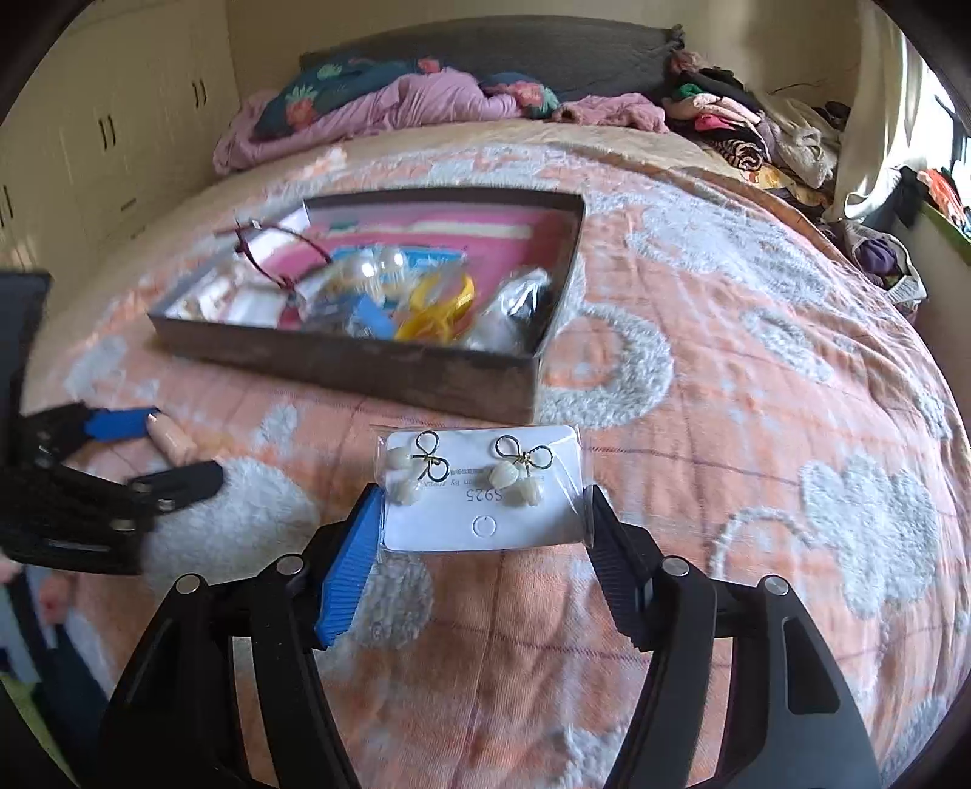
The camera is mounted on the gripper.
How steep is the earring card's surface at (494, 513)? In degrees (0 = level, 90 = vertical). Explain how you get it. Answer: Normal (right, down, forward): x=-0.10, y=-0.37, z=-0.93
Up: x=-0.05, y=-0.68, z=-0.73
Result: 22 degrees
